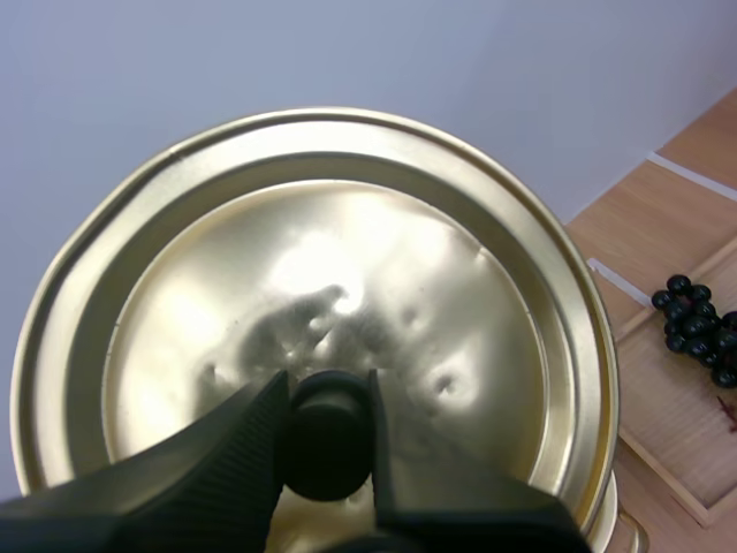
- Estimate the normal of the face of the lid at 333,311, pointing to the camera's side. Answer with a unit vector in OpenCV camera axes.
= (0.02, -0.06, -1.00)
